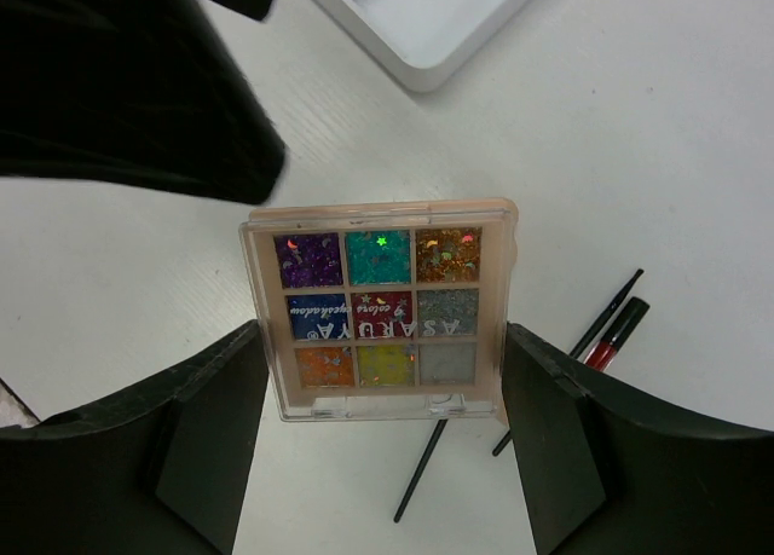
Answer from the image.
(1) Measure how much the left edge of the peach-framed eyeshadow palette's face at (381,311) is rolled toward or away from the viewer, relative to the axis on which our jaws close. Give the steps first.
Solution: Normal (right, down, forward): x=-0.04, y=0.45, z=-0.89
Line between the fingertips: x=1.00, y=-0.01, z=-0.01
Result: away from the viewer by 2 degrees
